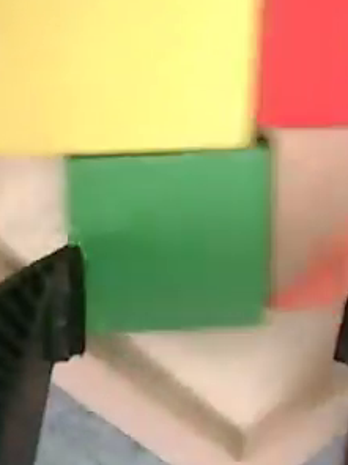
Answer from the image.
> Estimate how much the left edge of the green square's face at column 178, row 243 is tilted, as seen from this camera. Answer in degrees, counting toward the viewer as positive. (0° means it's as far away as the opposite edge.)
7
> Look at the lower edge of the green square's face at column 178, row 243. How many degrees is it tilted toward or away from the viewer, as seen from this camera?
Away from the viewer by 28 deg.
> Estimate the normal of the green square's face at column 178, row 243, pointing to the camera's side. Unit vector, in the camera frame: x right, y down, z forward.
(0.10, 0.45, -0.89)
